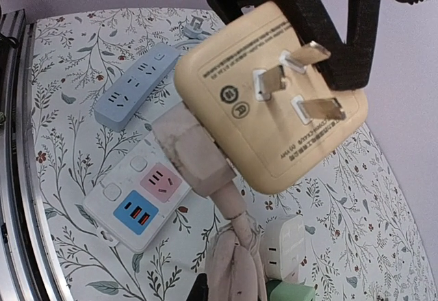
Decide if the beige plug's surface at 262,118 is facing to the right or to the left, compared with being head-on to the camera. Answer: Right
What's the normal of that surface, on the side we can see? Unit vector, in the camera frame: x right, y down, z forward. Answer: x=0.13, y=0.18, z=-0.98
